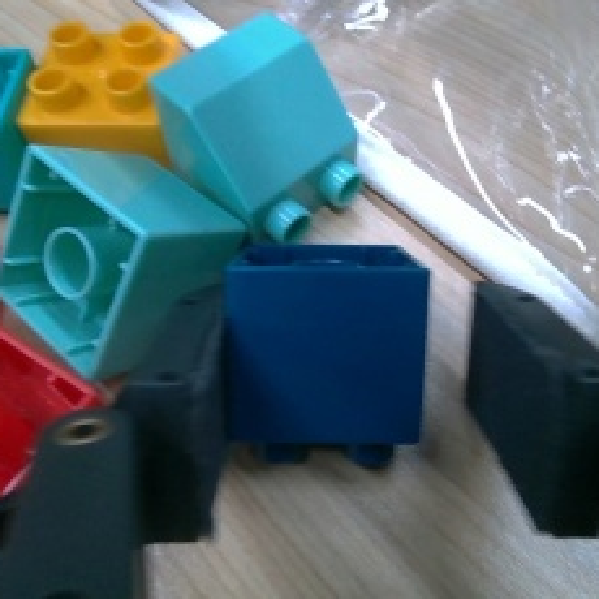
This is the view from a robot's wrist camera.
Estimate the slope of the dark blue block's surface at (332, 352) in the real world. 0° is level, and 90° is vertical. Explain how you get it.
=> Normal (right, down, forward): (-0.07, 0.21, -0.98)
Up: (-0.02, -0.49, -0.87)
Result: 41°
